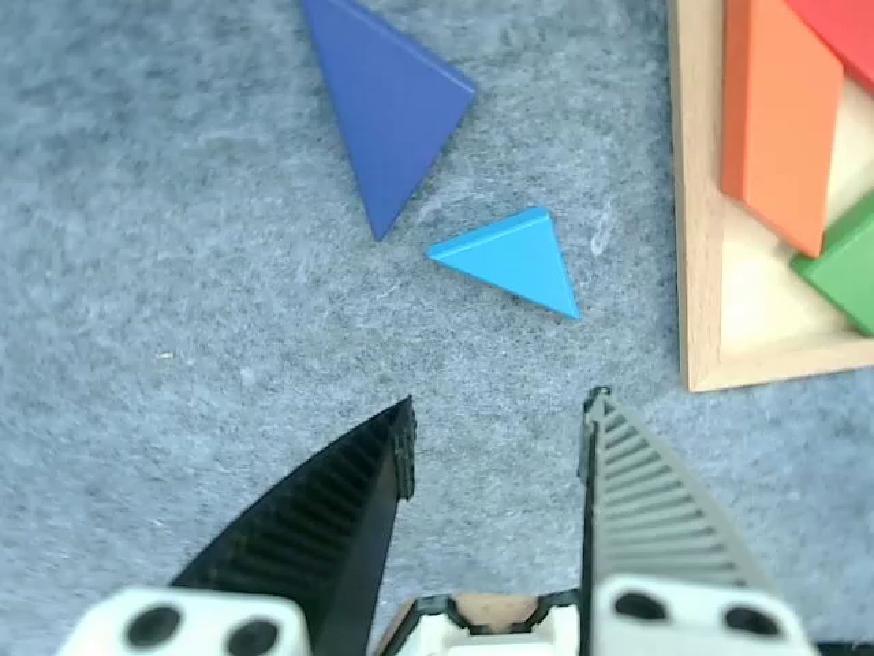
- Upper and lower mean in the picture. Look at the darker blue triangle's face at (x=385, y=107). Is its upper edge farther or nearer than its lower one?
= nearer
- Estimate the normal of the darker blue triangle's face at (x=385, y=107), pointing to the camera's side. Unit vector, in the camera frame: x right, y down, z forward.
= (0.01, 0.57, -0.82)
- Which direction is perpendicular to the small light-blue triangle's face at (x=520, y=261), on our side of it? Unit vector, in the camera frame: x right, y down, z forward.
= (0.00, 0.53, -0.85)
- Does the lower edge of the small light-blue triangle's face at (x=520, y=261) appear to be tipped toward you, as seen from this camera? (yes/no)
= no
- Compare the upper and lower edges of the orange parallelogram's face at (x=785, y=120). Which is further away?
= lower
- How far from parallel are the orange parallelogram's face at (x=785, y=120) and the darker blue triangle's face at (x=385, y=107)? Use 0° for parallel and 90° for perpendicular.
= 1°
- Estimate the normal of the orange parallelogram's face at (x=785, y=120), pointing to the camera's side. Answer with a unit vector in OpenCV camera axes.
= (-0.01, 0.57, -0.82)
